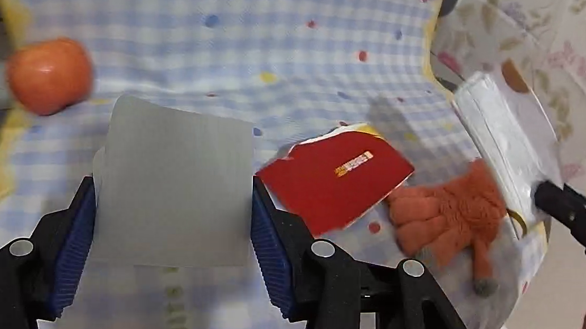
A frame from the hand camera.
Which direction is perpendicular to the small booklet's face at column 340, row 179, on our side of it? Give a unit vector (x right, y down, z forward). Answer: x=0.33, y=-0.68, z=-0.65
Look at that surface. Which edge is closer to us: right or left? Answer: Left.
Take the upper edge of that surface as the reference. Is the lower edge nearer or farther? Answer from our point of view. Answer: Nearer.
